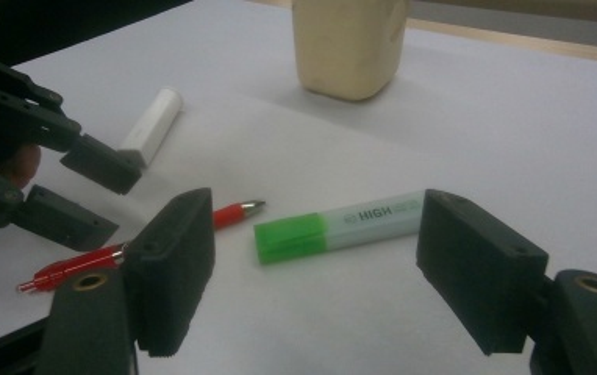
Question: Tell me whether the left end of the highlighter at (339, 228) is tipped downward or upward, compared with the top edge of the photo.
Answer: down

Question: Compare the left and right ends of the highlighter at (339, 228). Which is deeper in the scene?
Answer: the right end

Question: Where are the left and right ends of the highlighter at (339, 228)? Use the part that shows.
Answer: (256, 246) and (427, 209)

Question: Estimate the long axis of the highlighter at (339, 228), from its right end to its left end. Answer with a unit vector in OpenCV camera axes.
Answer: [-0.97, 0.20, -0.11]

